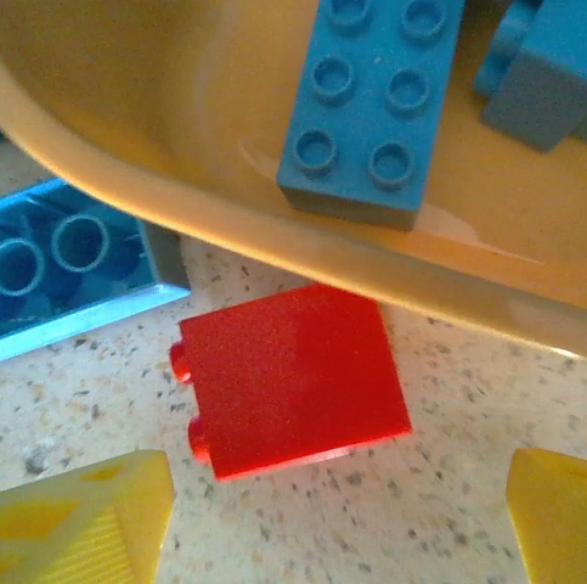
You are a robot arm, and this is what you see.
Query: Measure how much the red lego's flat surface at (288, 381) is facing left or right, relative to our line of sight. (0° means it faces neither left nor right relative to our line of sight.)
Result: Left by 7 deg
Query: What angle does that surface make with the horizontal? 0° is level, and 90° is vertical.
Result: 4 deg
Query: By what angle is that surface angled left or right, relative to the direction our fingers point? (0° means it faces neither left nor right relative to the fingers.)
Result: Left by 1 deg
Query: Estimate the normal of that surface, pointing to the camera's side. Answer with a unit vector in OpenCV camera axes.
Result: (-0.11, -0.12, -0.99)
